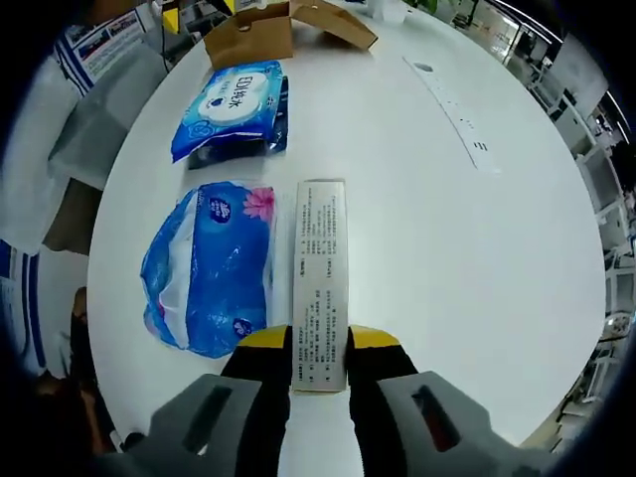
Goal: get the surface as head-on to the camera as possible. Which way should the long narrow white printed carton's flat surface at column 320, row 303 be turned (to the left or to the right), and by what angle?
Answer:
Turn it left by 1°.
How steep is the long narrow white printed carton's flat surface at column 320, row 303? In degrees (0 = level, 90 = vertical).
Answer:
3°.
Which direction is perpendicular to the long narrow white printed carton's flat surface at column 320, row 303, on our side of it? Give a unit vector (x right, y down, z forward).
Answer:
(0.01, -0.28, -0.96)
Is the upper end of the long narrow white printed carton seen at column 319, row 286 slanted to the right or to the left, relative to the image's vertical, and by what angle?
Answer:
Right by 1°.
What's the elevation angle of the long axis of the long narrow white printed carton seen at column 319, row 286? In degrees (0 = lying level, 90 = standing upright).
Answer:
0°.
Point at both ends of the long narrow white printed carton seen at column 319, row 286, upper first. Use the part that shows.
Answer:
column 321, row 179 and column 317, row 392
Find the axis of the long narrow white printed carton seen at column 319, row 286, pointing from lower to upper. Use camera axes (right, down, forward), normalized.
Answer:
(0.02, -0.96, 0.29)
